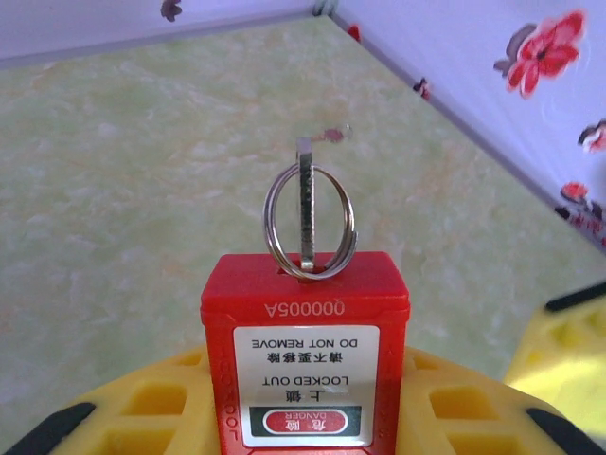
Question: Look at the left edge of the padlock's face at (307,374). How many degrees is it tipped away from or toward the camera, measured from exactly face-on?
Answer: 1° toward

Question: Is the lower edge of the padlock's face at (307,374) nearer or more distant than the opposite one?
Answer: more distant

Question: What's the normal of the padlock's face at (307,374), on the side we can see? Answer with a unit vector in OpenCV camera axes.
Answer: x=0.00, y=0.30, z=-0.95

